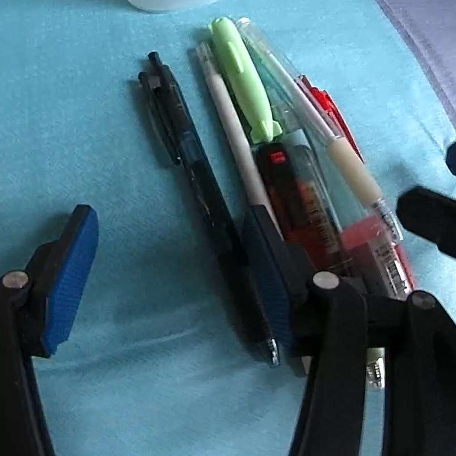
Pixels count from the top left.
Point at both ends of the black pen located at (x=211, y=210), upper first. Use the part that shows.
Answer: (x=147, y=54) and (x=274, y=364)
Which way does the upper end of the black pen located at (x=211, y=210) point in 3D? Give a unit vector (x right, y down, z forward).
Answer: x=-0.38, y=-0.92, z=0.12
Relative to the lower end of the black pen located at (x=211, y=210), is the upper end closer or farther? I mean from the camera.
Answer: Farther.
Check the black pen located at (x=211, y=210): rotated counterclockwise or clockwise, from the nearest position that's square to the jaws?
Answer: Counterclockwise.
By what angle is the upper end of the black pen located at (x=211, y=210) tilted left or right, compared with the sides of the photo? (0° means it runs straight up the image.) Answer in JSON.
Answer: {"direction": "left", "degrees": 22}
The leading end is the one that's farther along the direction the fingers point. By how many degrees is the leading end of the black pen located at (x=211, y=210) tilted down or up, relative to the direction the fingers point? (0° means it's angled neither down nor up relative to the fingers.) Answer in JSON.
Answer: {"direction": "up", "degrees": 47}
